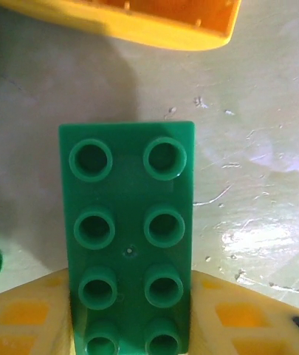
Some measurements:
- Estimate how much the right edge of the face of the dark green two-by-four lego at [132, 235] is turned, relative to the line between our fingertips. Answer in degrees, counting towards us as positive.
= -1
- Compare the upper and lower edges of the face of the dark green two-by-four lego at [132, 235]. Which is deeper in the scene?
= lower
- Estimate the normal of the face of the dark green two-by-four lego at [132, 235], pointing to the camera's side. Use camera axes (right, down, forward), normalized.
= x=0.07, y=0.21, z=-0.97
